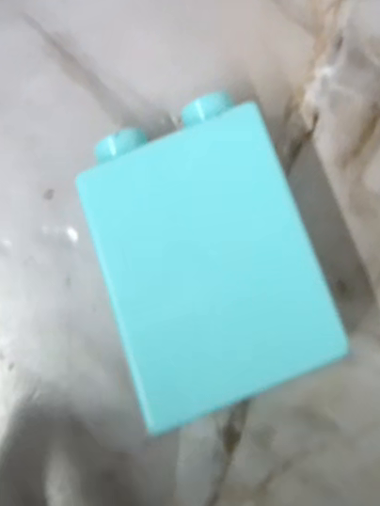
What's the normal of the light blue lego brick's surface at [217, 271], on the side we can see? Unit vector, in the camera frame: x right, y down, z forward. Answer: [-0.13, -0.03, -0.99]
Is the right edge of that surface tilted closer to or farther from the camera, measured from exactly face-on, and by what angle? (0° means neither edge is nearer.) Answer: Closer by 5 degrees
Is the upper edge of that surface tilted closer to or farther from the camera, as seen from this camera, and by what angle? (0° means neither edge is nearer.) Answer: 0 degrees
